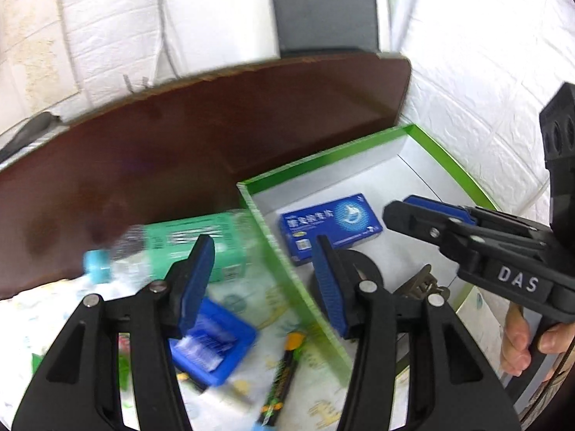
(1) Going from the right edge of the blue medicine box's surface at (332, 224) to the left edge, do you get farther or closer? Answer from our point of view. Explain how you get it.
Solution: Normal (right, down, forward): [0.12, -0.51, -0.85]
Result: Closer.
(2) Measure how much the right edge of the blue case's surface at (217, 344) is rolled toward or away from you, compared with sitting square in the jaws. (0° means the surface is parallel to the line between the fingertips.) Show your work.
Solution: Normal (right, down, forward): [0.14, -0.52, -0.84]
Line between the fingertips: [0.99, 0.00, 0.10]
Result: 3° away.
